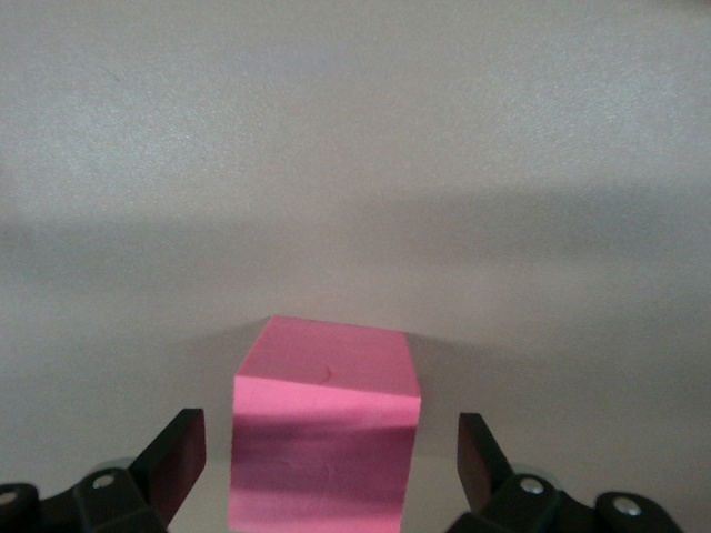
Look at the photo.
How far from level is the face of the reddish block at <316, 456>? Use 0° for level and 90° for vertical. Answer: 3 deg
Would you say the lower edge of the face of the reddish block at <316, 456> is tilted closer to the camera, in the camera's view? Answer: nope
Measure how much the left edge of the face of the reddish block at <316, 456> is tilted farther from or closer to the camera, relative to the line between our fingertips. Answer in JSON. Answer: {"direction": "farther", "degrees": 1}
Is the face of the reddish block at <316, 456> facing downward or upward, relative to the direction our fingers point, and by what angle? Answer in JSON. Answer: {"direction": "down", "degrees": 5}
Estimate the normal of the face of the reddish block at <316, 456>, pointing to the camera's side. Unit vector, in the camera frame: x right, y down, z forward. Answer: [-0.02, 0.16, -0.99]
